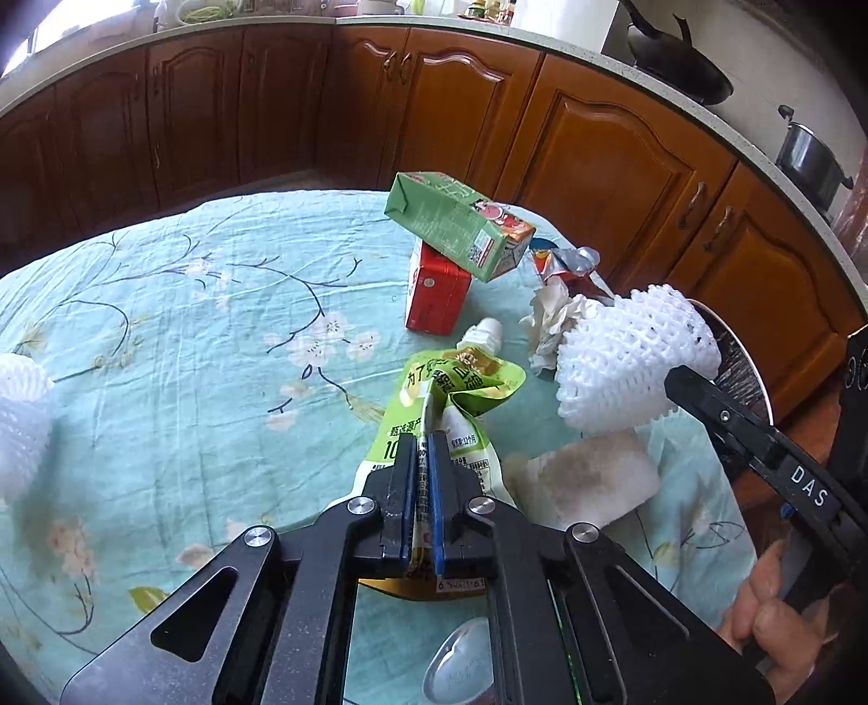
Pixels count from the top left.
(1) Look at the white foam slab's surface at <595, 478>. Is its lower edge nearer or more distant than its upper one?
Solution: nearer
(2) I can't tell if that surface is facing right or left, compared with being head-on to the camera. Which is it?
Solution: right
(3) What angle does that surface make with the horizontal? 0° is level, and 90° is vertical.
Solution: 1°
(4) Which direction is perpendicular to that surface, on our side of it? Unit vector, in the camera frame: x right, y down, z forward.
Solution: (0.23, -0.62, -0.75)
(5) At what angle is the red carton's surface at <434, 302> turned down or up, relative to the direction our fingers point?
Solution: down by 31°
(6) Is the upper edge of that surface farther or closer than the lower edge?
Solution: closer
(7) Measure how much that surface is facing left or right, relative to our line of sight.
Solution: 0°
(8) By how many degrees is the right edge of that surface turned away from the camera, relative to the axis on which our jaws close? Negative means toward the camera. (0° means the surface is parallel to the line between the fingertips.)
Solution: -2
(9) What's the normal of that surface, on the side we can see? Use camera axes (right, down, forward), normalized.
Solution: (0.00, 0.72, -0.70)
